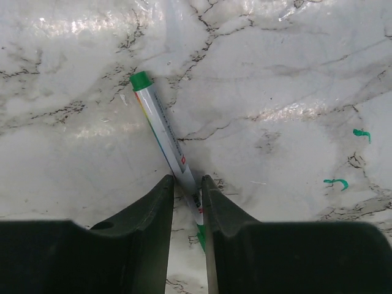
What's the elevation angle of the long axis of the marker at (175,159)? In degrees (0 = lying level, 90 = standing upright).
1 degree.
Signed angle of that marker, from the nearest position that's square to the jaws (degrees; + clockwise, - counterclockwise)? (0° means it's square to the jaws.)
-20
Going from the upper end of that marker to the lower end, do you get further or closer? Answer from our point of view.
Further.
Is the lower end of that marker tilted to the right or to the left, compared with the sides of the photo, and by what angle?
23 degrees right.
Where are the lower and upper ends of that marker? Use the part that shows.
(212,245) and (138,72)
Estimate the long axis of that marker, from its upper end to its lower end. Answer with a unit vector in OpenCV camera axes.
x=0.32, y=0.86, z=0.39
